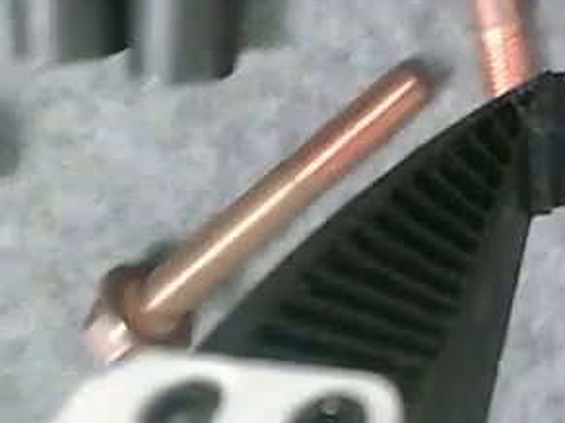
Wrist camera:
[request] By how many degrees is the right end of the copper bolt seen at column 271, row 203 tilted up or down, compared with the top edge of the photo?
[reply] 40° up
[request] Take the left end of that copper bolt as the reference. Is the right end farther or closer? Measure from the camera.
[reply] closer
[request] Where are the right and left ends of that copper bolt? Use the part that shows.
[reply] column 422, row 78 and column 92, row 353
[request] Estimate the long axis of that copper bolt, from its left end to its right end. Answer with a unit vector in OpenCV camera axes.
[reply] [0.69, -0.59, -0.42]
